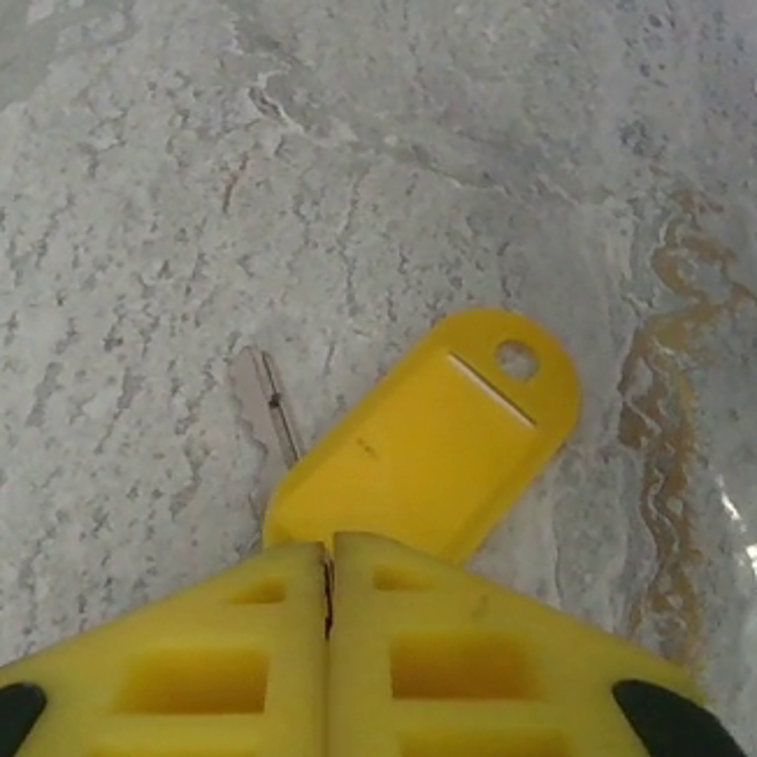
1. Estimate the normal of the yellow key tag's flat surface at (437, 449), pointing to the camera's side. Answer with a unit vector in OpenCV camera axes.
x=0.16, y=-0.44, z=-0.89
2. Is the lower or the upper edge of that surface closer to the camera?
lower
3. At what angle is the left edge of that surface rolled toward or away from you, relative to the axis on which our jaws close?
toward by 7 deg
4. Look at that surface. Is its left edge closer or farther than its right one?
closer
